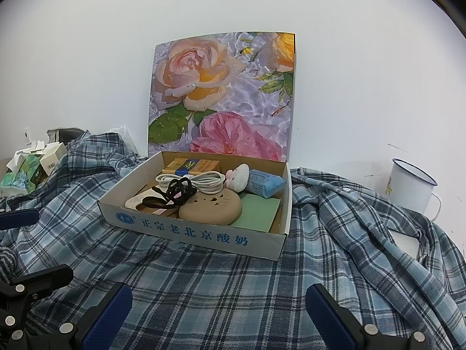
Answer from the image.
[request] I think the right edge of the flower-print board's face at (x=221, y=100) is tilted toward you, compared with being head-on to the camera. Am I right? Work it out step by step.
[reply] Normal (right, down, forward): x=-0.29, y=0.15, z=-0.95
Result: Yes.
